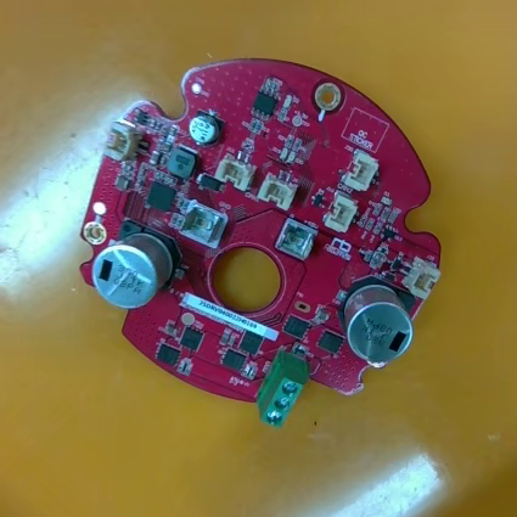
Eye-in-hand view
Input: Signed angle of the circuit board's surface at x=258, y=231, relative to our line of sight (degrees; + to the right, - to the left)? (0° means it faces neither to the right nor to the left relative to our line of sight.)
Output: -7
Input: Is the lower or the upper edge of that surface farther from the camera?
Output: lower
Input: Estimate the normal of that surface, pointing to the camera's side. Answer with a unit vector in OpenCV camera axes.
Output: (-0.11, 0.25, -0.96)
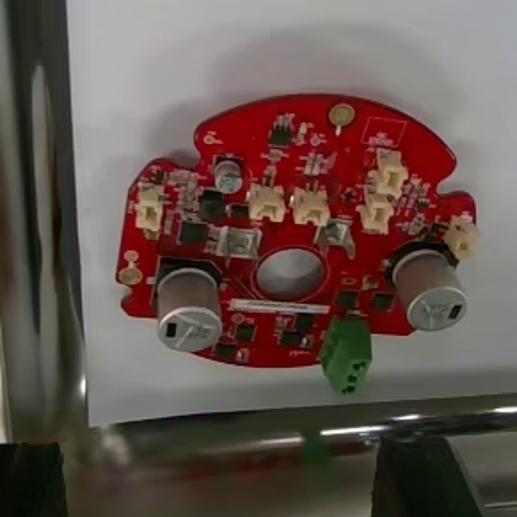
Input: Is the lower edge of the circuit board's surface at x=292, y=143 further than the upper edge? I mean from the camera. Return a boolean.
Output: true
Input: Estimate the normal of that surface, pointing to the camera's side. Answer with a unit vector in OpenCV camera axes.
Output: (0.13, 0.66, -0.74)
